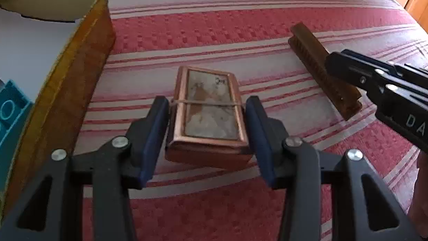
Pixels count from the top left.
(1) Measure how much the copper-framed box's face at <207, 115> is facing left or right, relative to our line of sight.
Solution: Right by 6 degrees
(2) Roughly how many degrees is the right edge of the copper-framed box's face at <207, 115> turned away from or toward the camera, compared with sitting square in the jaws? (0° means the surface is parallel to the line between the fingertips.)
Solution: Away from the camera by 5 degrees
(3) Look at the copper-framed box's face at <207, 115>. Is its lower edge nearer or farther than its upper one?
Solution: Nearer
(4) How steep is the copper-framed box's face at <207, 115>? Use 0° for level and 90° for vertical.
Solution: 4 degrees
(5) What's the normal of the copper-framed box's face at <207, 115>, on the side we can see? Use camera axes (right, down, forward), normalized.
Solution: (0.12, -0.48, -0.87)
